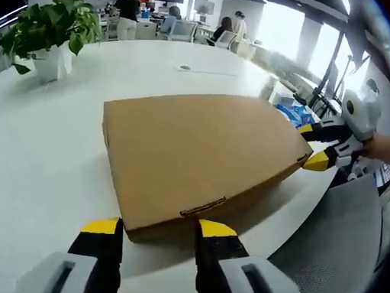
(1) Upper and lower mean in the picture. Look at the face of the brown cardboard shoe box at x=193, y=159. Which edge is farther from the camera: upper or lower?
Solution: the upper edge
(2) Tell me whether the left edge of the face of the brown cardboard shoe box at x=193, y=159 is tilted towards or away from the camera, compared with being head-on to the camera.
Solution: towards the camera
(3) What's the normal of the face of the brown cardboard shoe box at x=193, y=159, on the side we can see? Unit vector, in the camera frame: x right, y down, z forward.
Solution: (0.25, -0.66, -0.71)
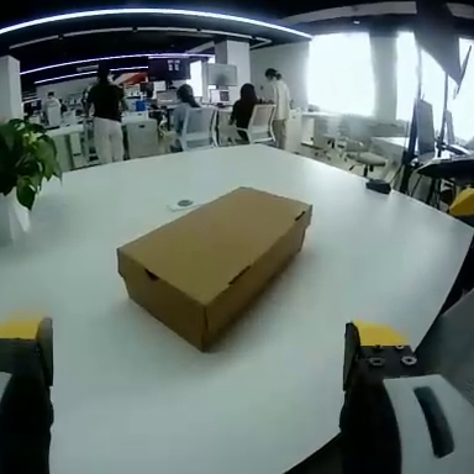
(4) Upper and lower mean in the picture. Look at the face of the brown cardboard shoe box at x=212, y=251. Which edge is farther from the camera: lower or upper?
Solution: the upper edge
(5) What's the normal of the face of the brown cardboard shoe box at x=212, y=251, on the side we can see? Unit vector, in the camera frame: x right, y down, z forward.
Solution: (0.04, -0.85, -0.53)
